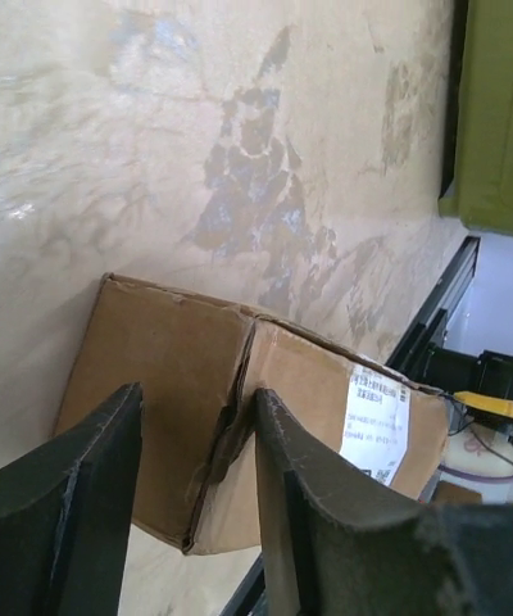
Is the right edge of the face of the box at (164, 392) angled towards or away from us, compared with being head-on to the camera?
towards us
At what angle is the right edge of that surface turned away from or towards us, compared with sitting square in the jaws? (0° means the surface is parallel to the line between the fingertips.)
towards us by 38 degrees
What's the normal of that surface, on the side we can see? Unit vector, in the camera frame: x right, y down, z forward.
x=-0.54, y=-0.14, z=-0.83
